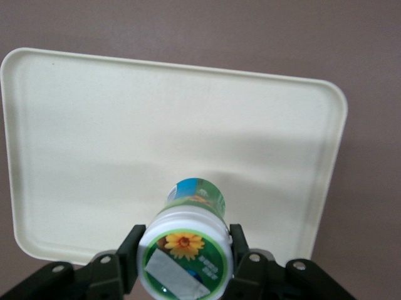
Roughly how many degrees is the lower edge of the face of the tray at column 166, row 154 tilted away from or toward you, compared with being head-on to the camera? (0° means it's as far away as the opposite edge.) 15° away
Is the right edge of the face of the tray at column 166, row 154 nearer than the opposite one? yes
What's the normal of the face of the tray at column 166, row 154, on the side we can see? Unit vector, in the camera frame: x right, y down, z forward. x=-0.08, y=0.23, z=-0.97
